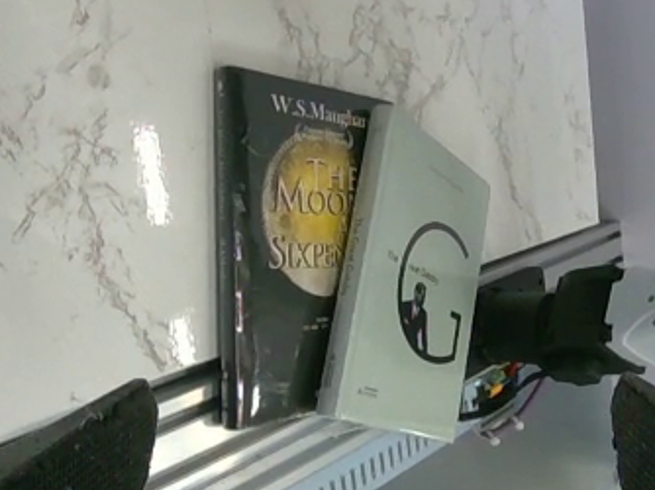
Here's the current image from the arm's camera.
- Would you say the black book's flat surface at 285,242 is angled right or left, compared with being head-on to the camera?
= Right
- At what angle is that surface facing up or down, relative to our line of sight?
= Up by 2°
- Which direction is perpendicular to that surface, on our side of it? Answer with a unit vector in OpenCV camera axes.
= x=0.69, y=-0.02, z=-0.73
